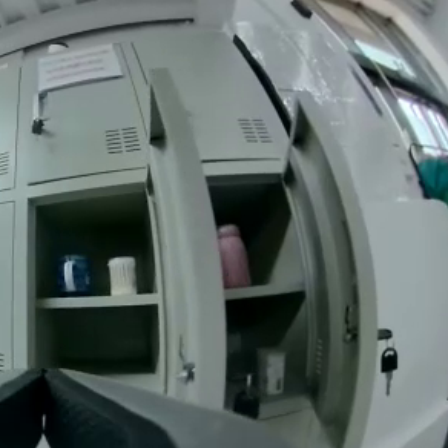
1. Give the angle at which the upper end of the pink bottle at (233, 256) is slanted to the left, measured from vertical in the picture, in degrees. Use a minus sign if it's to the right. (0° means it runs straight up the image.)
11
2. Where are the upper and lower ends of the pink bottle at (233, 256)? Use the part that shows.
(226, 224) and (239, 288)
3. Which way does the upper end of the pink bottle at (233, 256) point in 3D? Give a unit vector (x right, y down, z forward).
(-0.24, -0.95, 0.21)
